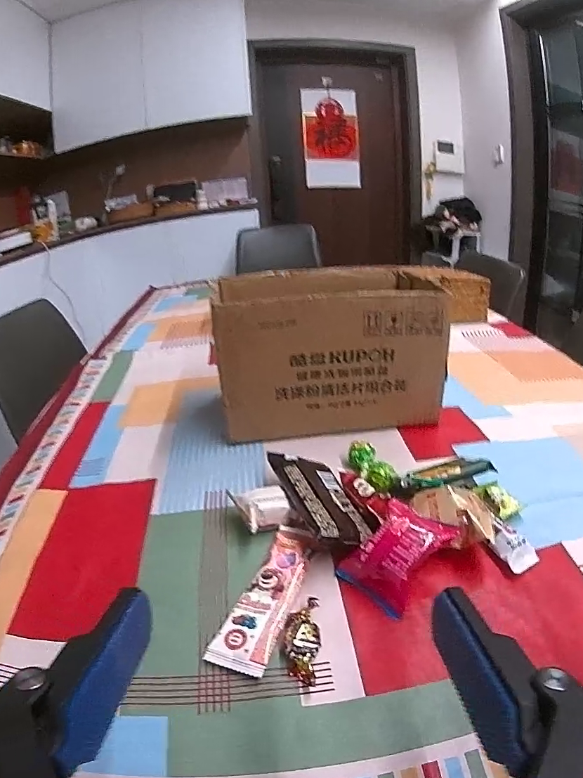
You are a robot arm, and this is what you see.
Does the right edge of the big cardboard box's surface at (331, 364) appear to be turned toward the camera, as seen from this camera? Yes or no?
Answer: no
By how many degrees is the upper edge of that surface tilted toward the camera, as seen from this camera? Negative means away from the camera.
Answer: 23
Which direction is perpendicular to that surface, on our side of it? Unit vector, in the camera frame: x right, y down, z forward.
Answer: [0.11, 0.44, -0.89]
